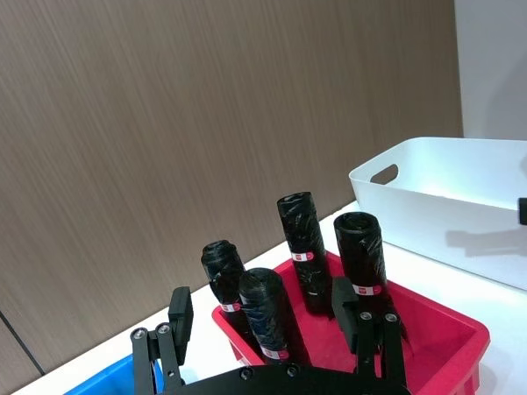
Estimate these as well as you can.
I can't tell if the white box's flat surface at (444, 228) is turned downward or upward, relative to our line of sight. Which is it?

Downward

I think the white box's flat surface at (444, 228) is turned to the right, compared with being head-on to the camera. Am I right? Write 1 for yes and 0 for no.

0

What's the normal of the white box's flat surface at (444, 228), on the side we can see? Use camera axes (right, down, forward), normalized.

(-0.78, 0.50, -0.37)

